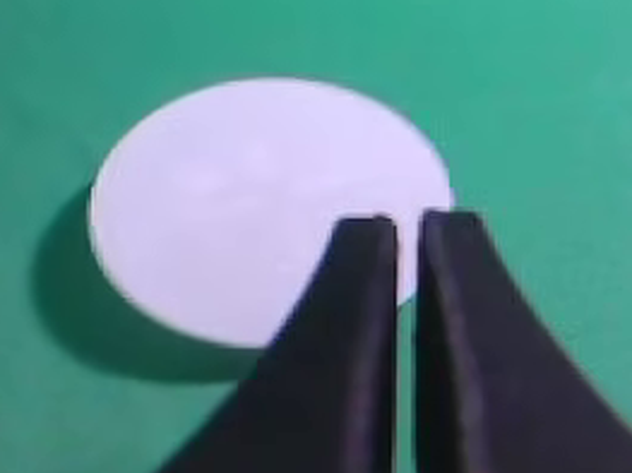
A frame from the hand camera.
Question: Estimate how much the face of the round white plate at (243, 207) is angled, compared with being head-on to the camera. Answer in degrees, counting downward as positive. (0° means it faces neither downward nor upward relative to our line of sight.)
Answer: -44

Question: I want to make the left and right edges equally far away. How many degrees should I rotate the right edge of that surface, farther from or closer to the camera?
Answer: turn it farther from the camera by 3 deg

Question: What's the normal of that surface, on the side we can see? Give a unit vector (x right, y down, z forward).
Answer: x=0.00, y=-0.68, z=-0.74

